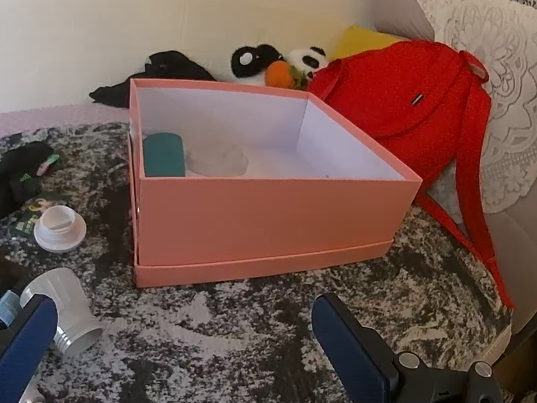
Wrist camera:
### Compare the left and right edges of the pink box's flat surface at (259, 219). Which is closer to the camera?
left

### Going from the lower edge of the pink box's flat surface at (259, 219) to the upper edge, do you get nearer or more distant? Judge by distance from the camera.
nearer

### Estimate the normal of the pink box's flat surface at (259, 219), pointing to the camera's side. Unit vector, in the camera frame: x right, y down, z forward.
[0.36, 0.59, -0.72]

